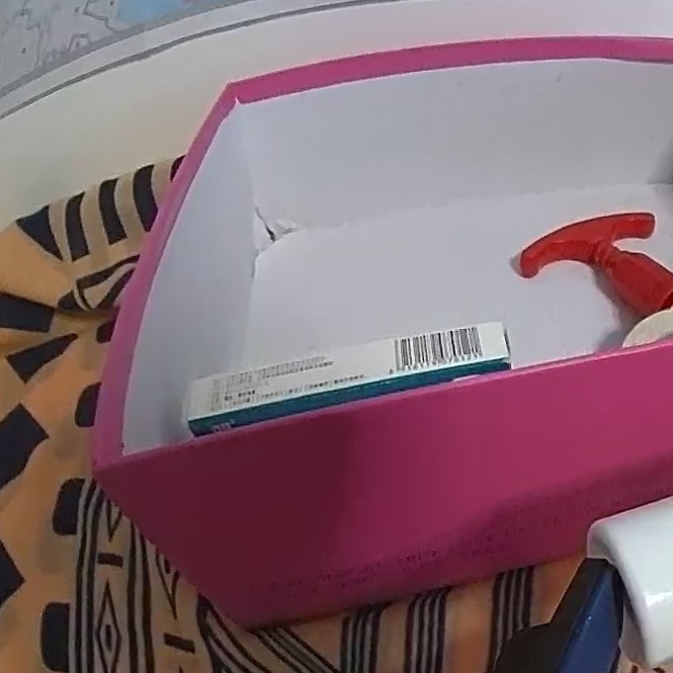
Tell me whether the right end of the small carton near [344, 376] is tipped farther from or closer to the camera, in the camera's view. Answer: Closer
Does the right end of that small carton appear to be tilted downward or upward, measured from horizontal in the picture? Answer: Up
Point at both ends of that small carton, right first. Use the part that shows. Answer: [509, 343] and [183, 414]
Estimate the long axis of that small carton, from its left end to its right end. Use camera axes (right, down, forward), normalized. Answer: x=0.97, y=-0.17, z=-0.14
